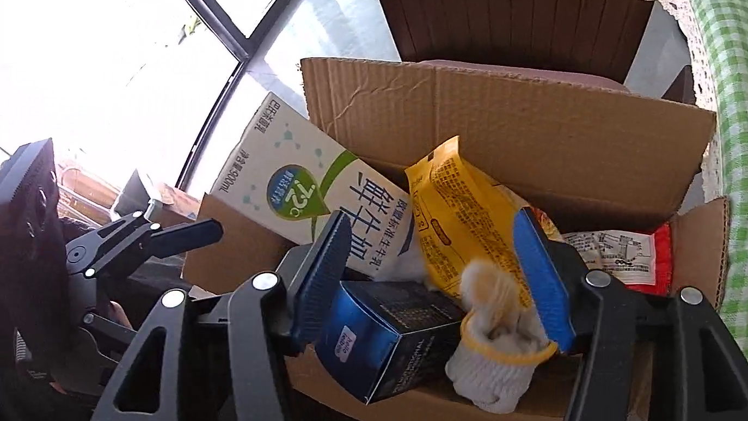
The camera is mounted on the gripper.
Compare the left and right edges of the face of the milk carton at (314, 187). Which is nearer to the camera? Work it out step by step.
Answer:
Normal (right, down, forward): [0.54, 0.18, -0.82]
Result: Left.
